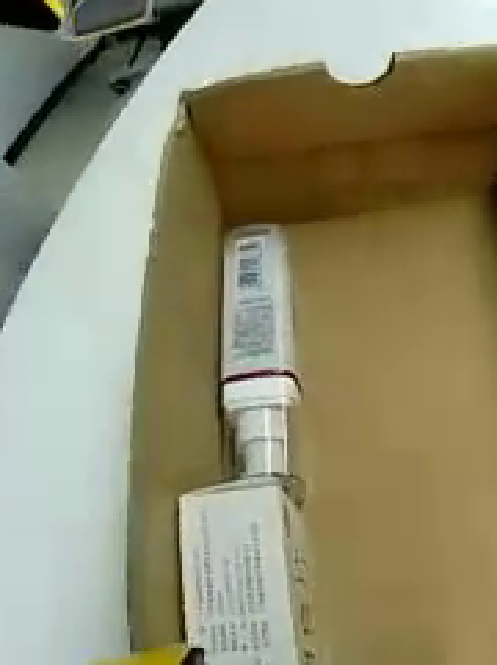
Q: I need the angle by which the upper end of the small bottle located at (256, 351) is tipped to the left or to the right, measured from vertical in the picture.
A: Left by 2 degrees.
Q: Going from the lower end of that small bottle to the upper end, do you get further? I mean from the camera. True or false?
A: True.
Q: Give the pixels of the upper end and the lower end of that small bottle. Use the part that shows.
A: (253, 225) and (263, 477)
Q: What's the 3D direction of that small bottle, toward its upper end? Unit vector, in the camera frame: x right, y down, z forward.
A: x=-0.03, y=-0.83, z=0.56
